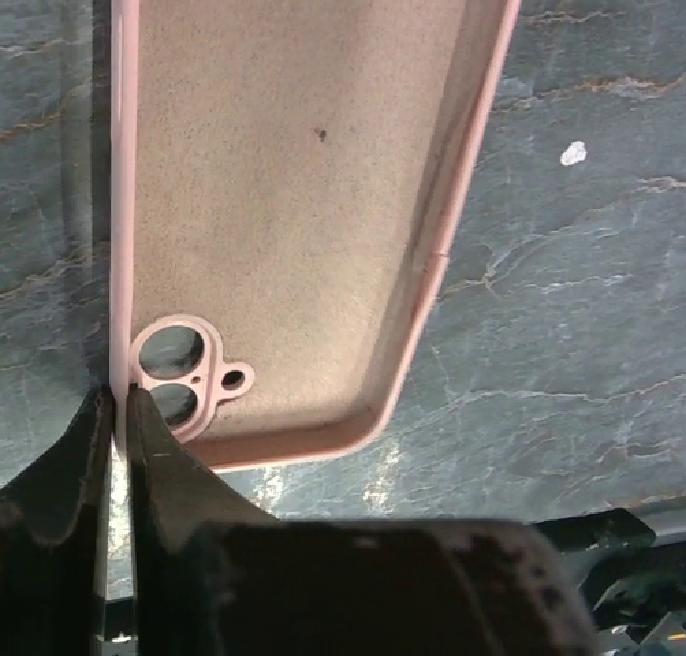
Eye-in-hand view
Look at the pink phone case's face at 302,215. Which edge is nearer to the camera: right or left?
the left edge
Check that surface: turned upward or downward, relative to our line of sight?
downward
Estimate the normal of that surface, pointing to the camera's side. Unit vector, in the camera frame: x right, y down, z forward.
[0.49, 0.50, -0.72]
